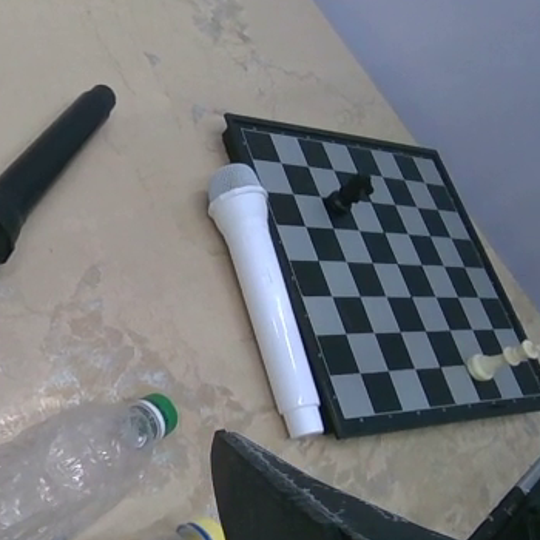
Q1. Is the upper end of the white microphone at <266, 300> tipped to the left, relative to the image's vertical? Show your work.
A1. Ends: upper <227, 165>; lower <306, 436>
Result: yep

